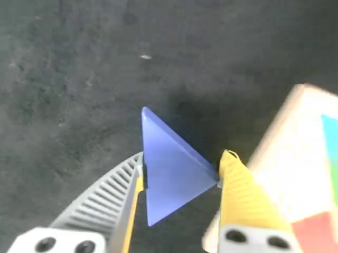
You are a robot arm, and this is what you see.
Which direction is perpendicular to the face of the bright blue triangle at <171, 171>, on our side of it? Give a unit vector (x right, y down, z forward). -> [-0.07, 0.44, -0.90]
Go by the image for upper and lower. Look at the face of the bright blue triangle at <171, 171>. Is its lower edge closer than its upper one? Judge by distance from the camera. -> No
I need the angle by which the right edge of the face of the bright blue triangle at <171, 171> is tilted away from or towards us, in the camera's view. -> 4° towards
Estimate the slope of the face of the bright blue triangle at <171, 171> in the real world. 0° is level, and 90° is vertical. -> 6°
